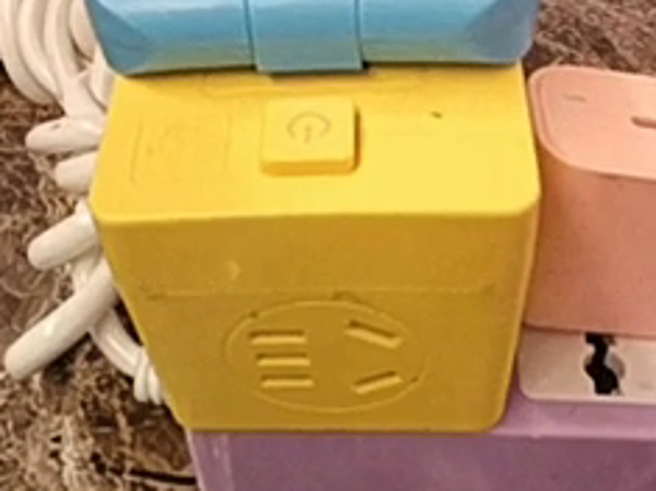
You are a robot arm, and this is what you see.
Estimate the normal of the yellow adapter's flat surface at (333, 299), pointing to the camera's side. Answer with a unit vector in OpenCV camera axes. (-0.02, 0.76, -0.65)
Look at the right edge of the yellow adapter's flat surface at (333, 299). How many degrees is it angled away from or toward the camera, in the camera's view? 2 deg toward
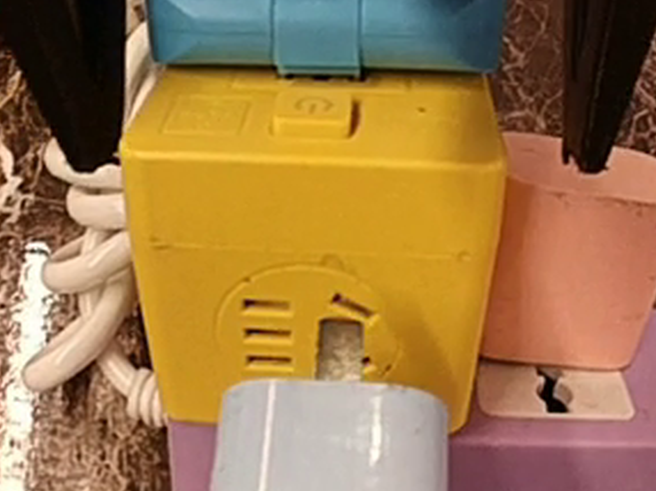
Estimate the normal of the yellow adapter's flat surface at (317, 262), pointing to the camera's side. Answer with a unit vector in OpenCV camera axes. (-0.05, 0.52, -0.85)
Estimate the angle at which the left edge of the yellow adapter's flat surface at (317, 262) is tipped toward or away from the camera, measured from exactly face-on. 4 deg away
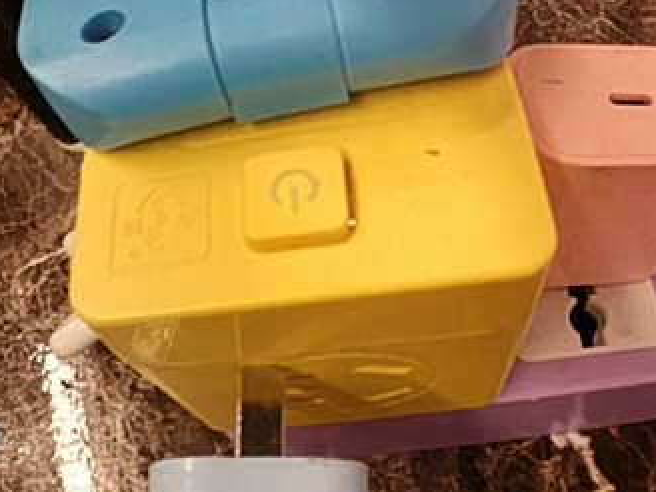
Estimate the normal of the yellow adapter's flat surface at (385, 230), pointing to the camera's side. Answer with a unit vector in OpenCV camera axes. (-0.12, -0.39, -0.91)
